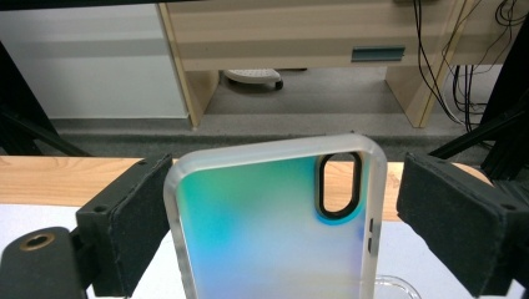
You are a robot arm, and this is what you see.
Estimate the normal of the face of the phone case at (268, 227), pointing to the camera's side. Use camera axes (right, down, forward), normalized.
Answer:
x=0.09, y=0.41, z=-0.91
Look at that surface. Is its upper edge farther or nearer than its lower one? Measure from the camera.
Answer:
nearer
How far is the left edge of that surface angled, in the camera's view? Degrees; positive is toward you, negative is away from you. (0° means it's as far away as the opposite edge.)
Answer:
8
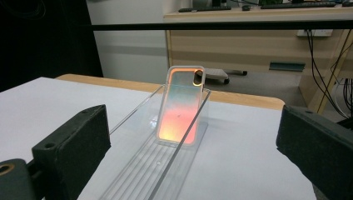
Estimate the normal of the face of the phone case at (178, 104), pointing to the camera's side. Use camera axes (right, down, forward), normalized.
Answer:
x=-0.29, y=-0.34, z=-0.90
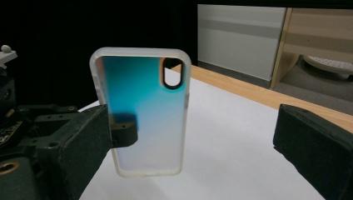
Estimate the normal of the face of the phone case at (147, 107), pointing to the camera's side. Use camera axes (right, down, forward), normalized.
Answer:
x=0.03, y=0.55, z=-0.84
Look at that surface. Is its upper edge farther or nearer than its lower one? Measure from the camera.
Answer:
nearer
